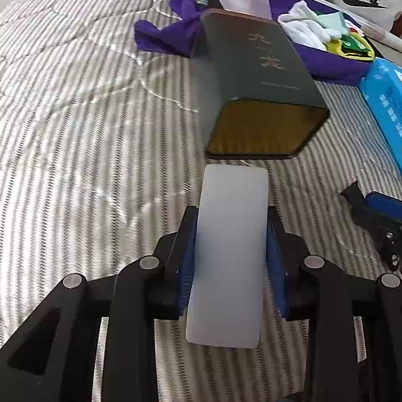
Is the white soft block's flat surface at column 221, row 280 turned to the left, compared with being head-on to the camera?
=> No.
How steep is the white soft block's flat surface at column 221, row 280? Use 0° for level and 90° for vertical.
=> 12°.
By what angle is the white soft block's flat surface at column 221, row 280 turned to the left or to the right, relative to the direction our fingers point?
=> 15° to the right.
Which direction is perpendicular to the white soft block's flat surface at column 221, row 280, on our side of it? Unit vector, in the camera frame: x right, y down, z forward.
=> [0.12, -0.20, -0.97]
